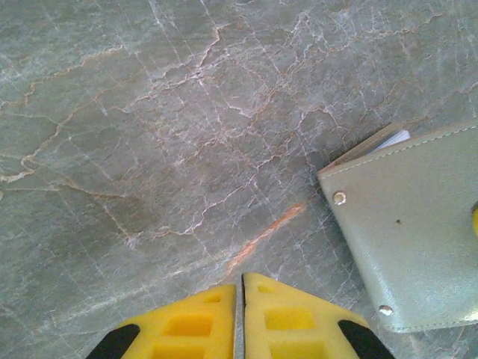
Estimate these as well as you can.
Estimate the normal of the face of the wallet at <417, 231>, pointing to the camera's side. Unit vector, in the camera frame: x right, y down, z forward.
x=-0.40, y=0.30, z=-0.87

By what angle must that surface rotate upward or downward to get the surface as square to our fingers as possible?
Turn it 7 degrees downward

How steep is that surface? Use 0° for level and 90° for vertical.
49 degrees

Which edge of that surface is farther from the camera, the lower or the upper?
The lower edge

